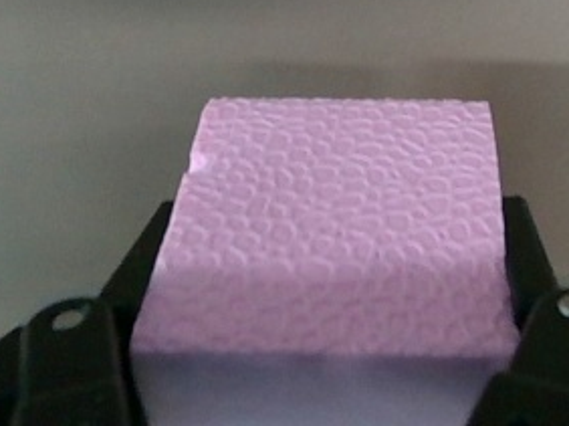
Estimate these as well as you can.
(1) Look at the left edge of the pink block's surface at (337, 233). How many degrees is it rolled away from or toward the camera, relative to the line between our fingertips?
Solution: Toward by 2°
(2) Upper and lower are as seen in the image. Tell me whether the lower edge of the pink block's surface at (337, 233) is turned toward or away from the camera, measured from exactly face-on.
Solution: Toward
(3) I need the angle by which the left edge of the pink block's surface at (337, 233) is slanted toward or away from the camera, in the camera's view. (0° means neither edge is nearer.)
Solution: Away by 1°
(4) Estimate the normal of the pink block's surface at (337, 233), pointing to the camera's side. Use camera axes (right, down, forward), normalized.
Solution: x=-0.05, y=-0.69, z=-0.72
